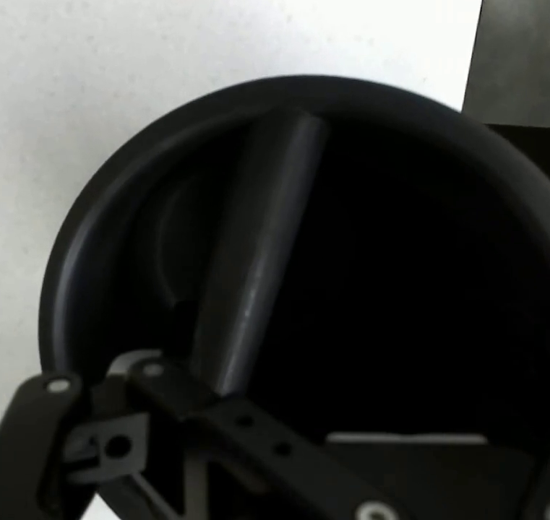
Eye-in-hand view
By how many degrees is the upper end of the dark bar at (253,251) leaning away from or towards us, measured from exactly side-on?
7° towards

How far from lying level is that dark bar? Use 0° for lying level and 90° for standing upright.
6°

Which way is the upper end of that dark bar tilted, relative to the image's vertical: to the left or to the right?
Right

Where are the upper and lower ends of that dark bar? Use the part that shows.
(292,109) and (213,392)

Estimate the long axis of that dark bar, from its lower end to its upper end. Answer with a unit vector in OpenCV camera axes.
(0.27, -0.96, -0.12)

